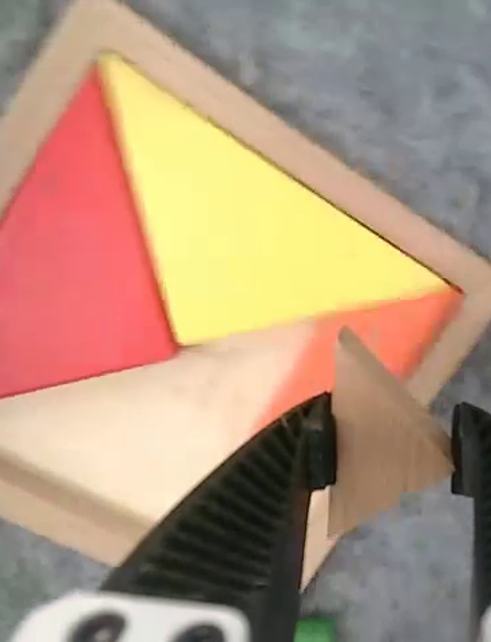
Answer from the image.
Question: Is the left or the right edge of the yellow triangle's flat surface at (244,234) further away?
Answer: left

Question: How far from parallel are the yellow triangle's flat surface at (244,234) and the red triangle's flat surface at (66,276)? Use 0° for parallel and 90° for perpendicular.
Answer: 2 degrees

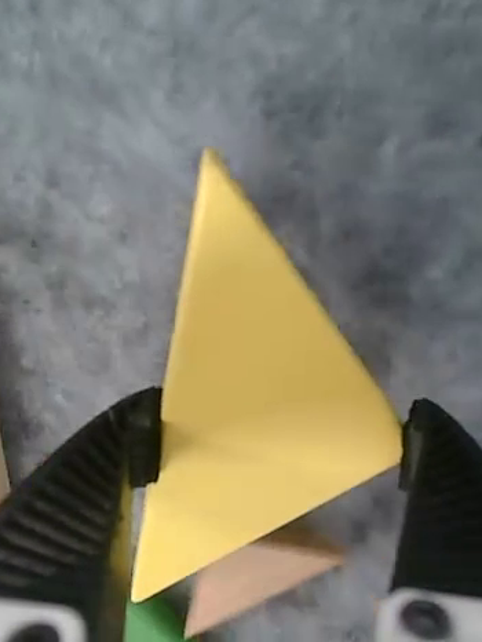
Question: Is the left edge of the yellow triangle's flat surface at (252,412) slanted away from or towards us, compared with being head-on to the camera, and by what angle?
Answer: 2 degrees away

